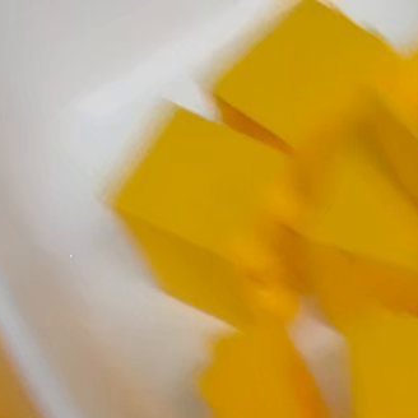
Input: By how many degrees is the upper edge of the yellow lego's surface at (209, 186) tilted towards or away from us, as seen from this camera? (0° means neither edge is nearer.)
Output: away by 45°
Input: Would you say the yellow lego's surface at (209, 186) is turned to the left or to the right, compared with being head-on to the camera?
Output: left
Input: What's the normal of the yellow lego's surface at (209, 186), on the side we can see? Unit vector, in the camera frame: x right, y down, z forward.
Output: (-0.31, -0.65, -0.69)
